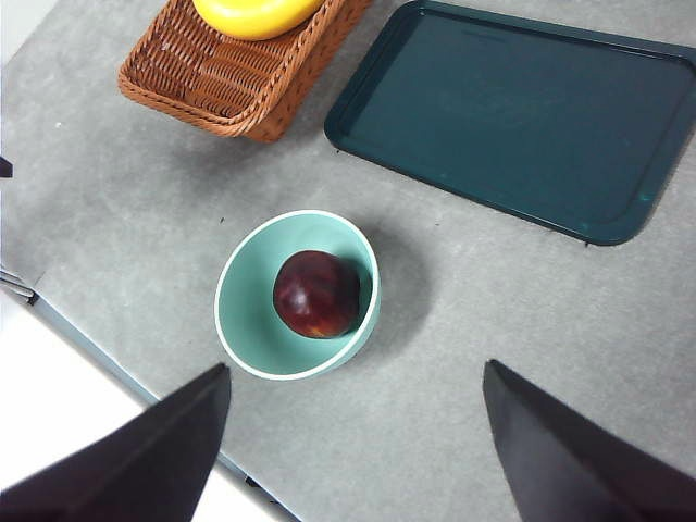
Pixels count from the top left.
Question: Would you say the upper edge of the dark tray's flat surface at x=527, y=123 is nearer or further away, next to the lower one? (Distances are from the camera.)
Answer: Further away.

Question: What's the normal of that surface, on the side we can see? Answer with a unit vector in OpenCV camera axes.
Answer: x=-0.34, y=-0.37, z=-0.87

